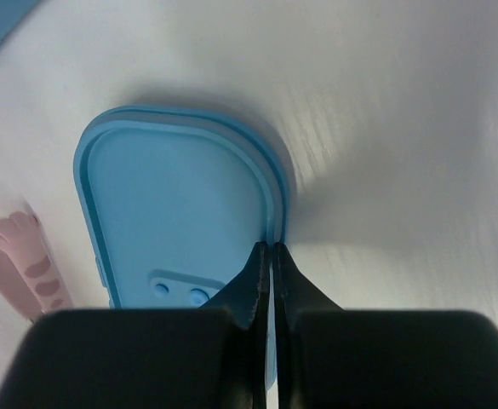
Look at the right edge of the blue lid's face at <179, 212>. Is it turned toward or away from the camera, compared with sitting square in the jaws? Toward the camera
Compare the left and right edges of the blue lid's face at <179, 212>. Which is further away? The left edge
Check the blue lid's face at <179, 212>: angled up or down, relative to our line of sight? Down
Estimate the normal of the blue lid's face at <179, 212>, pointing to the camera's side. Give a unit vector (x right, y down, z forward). x=-0.35, y=0.44, z=-0.83
